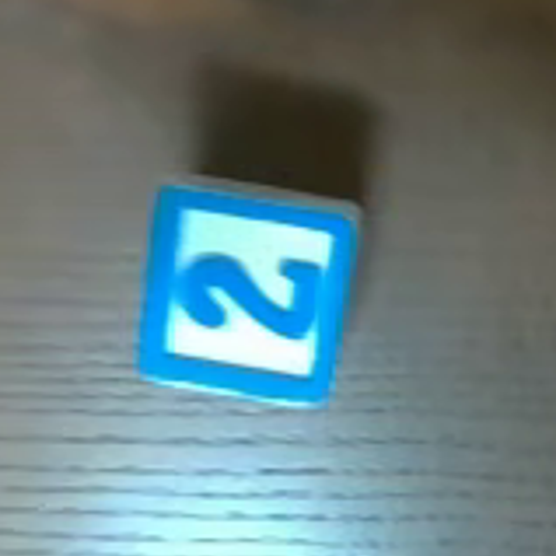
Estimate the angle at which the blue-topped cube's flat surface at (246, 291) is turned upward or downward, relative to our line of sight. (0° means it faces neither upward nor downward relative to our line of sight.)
9° downward
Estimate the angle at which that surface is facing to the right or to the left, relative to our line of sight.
5° to the left
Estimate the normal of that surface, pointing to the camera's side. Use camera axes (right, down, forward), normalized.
x=-0.06, y=0.14, z=-0.99
